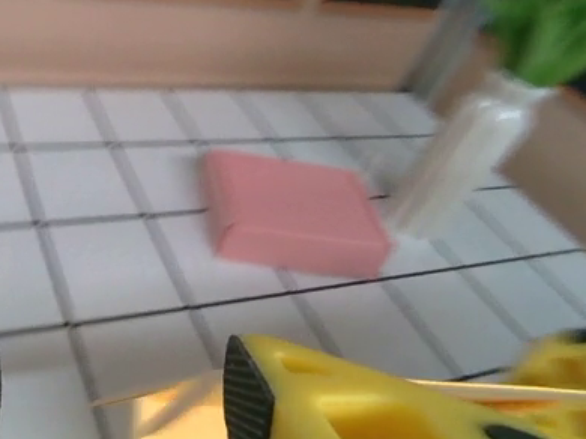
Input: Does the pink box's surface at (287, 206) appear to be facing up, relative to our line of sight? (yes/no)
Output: Yes
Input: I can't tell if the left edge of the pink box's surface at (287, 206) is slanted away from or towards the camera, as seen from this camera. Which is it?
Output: Towards
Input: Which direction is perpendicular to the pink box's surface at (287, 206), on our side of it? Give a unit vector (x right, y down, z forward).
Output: (0.39, -0.69, -0.61)
